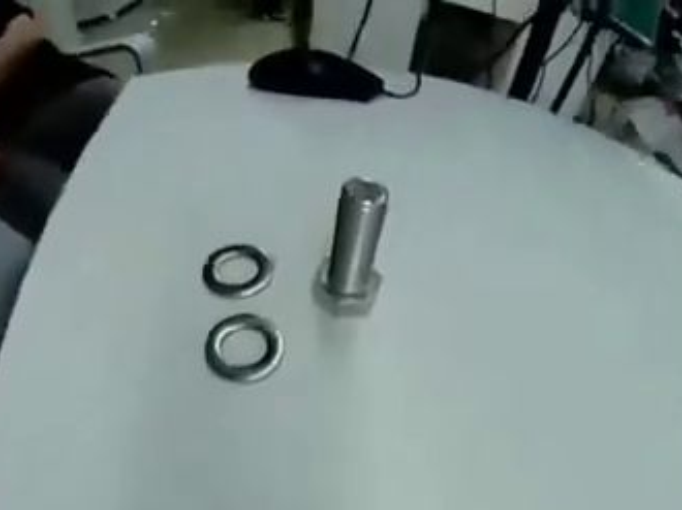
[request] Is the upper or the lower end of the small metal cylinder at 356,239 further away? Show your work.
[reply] Ends: lower 345,300; upper 366,179
Axis, upper to lower (right, down, forward): (-0.11, 0.71, 0.70)
Result: the lower end
